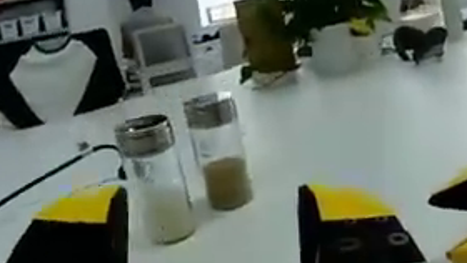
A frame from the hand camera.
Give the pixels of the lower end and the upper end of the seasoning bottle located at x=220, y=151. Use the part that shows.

x=232, y=208 and x=207, y=94

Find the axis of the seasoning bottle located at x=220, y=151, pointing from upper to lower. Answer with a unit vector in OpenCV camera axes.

x=0.18, y=0.93, z=0.32

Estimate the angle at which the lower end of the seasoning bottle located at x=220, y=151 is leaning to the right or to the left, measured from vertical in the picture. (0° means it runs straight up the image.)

12 degrees right

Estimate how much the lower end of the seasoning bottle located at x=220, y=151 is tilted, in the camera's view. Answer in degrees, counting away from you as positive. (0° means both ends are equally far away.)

22

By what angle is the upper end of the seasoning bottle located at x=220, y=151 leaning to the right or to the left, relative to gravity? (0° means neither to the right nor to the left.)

0 degrees

